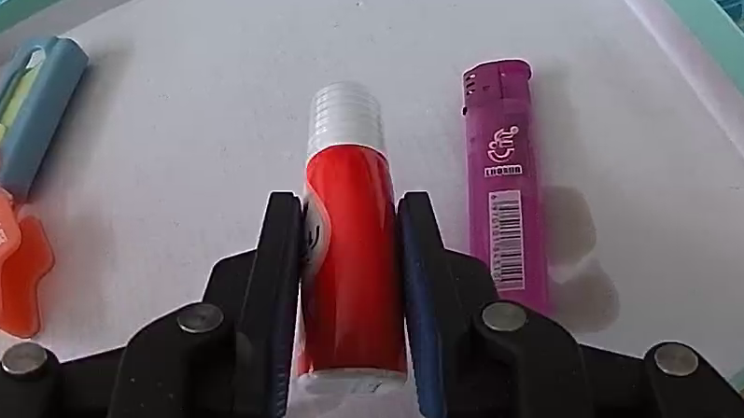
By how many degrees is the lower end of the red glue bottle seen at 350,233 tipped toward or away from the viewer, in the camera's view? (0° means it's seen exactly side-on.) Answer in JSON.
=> {"direction": "toward", "degrees": 33}
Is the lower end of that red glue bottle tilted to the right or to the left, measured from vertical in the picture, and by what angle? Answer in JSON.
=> {"direction": "right", "degrees": 3}
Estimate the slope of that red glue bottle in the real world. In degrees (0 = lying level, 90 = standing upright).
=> 10°.
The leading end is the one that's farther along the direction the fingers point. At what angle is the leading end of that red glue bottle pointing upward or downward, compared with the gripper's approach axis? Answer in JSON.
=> {"direction": "up", "degrees": 28}
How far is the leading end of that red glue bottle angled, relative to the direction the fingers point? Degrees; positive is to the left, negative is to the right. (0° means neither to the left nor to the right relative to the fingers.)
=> 2
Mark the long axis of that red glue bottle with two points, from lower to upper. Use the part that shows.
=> 356,383 and 343,82
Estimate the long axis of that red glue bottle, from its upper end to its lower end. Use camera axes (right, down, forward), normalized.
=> (0.06, 0.84, -0.54)
